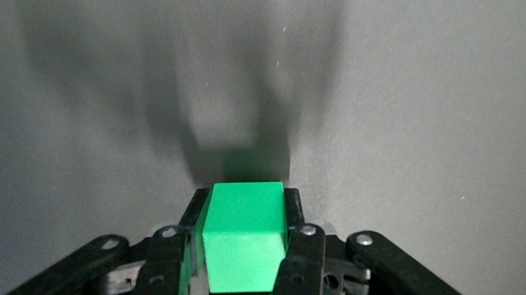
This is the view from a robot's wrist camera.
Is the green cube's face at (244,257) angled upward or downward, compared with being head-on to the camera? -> down
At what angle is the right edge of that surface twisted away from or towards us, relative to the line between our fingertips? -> away by 2°
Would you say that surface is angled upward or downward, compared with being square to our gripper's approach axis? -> down
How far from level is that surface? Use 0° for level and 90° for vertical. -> 3°
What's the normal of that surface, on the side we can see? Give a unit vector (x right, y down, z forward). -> (0.02, 0.44, -0.90)
